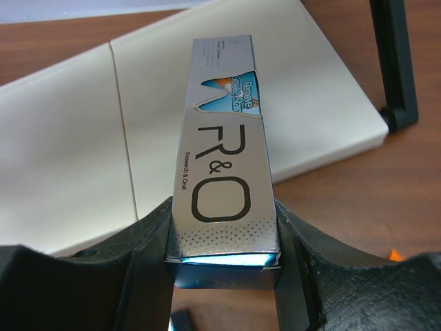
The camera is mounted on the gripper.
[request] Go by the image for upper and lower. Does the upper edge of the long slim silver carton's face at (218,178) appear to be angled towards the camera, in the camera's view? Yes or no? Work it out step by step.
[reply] Normal (right, down, forward): [-0.08, -0.64, -0.77]
Result: No
